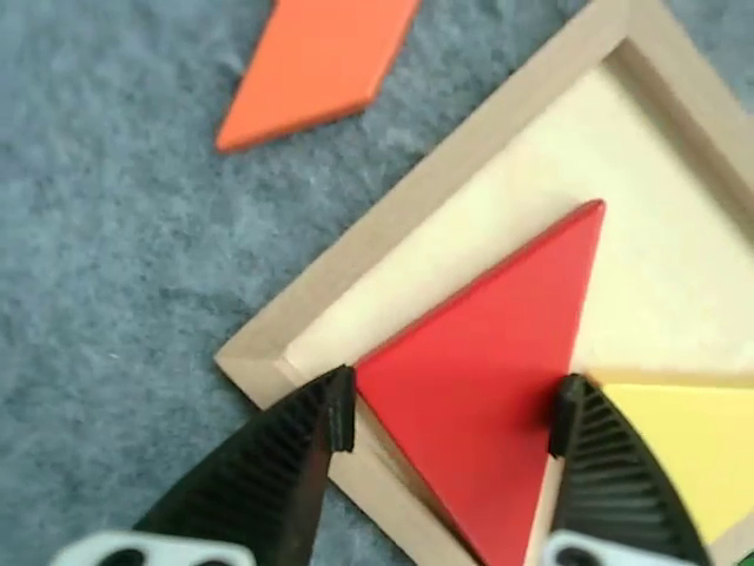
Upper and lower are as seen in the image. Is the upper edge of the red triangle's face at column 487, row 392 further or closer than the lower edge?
closer
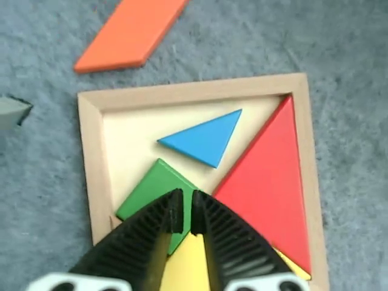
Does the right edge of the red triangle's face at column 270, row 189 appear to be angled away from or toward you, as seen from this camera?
away from me
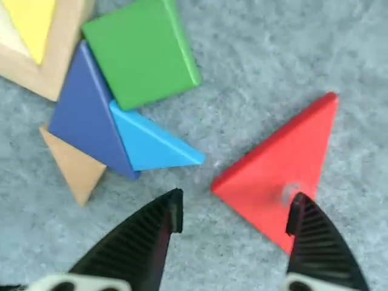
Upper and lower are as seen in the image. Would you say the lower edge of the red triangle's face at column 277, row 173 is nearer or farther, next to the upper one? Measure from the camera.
farther
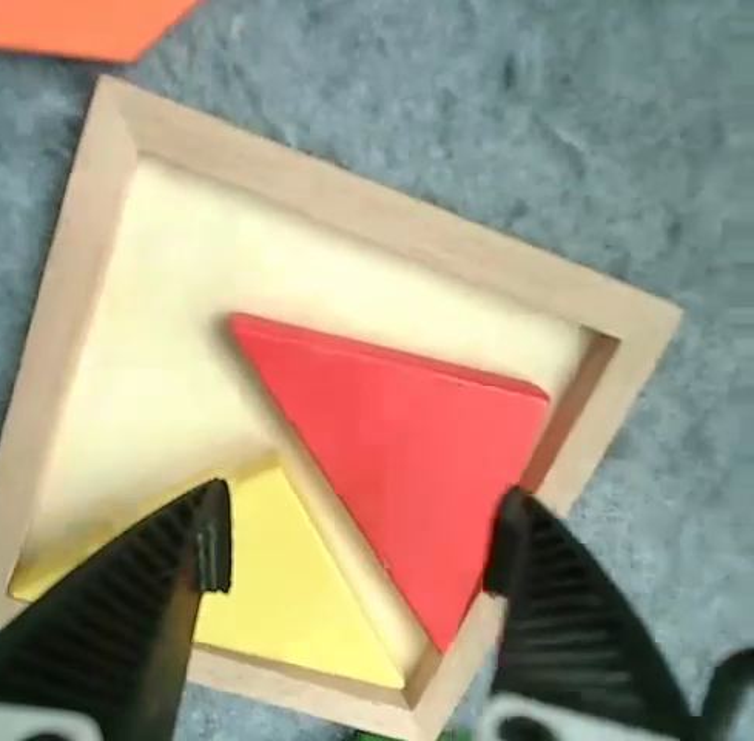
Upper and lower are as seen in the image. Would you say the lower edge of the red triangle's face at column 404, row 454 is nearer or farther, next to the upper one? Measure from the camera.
farther
